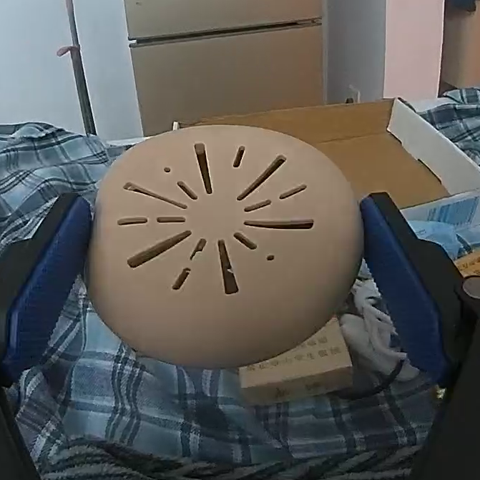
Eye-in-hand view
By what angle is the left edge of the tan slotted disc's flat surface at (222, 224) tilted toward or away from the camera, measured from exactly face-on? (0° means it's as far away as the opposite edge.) Away by 8 degrees
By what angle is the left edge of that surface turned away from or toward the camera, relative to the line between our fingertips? Away by 7 degrees
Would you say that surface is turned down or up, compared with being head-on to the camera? Up
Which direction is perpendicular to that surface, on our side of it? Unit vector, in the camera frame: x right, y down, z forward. [-0.08, -0.53, -0.84]
